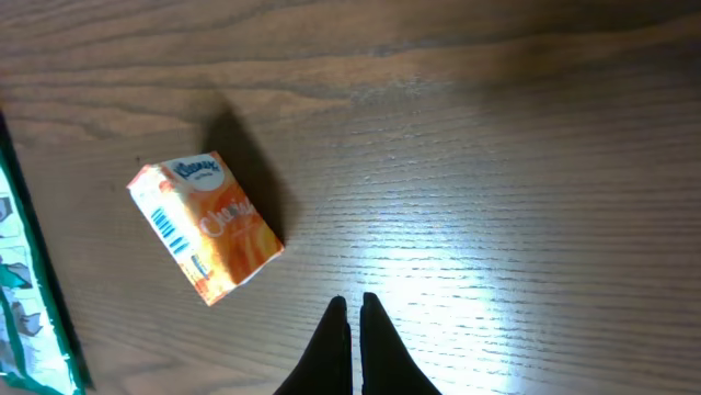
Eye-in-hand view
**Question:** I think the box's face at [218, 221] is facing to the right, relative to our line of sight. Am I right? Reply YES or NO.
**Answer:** YES

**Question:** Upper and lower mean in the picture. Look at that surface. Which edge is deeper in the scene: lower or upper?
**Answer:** Upper

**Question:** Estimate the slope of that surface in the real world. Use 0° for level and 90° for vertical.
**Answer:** 90 deg

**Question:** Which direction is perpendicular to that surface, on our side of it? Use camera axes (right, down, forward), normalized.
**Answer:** [0.77, -0.47, -0.43]

